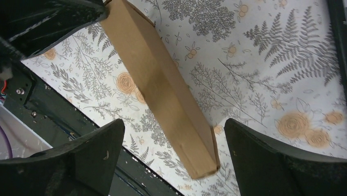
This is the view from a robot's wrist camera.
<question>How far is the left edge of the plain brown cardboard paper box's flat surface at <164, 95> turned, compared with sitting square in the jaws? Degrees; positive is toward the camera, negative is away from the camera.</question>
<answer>-3</answer>
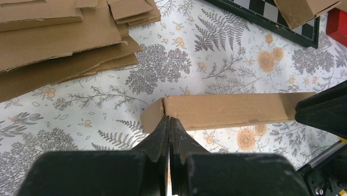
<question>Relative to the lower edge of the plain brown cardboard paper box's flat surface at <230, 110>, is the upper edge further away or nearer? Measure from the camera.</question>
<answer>Further away</answer>
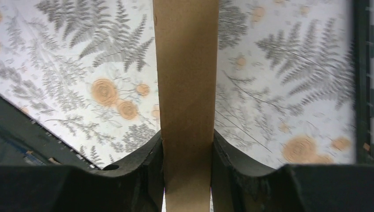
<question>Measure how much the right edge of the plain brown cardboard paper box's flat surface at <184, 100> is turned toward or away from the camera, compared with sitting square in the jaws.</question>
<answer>3 degrees away from the camera</answer>
